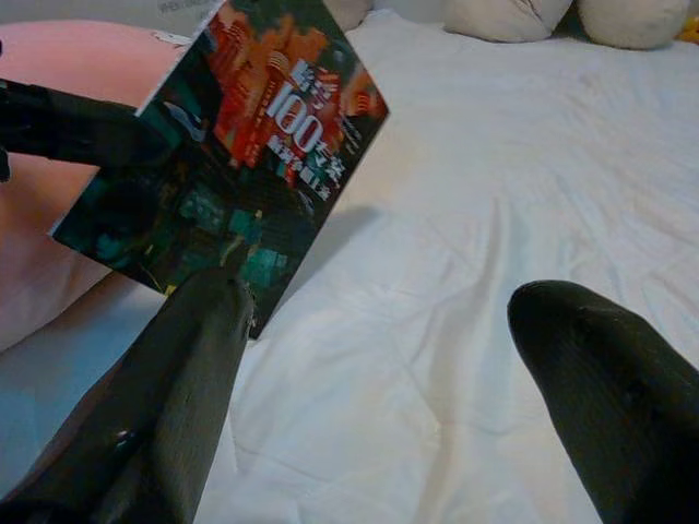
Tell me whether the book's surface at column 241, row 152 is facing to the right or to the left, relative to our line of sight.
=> To the right.
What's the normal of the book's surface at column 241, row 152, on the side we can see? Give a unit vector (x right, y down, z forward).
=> x=0.67, y=0.29, z=-0.68
